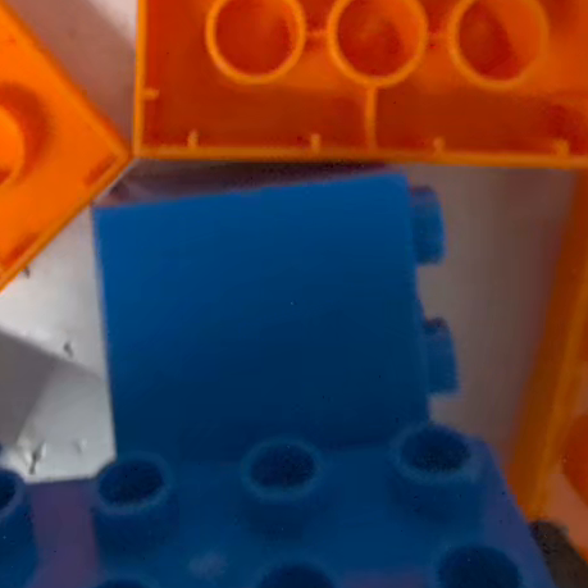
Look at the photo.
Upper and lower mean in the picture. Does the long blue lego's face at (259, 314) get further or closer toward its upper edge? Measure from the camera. closer
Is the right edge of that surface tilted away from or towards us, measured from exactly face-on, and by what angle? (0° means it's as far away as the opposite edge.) away by 2 degrees
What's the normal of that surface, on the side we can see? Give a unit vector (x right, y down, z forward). [0.07, 0.23, -0.97]
